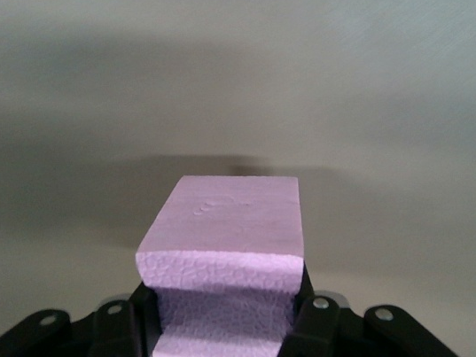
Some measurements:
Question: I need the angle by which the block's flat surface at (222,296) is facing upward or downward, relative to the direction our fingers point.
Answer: 10° downward.

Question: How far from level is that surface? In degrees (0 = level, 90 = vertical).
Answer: 3°.

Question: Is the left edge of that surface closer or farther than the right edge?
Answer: Farther.

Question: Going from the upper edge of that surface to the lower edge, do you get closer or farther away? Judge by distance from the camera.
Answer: Farther away.

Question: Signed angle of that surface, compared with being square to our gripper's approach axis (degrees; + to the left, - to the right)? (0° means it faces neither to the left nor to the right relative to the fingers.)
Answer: 5

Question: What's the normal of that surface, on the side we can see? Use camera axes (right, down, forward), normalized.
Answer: x=-0.12, y=0.38, z=-0.92

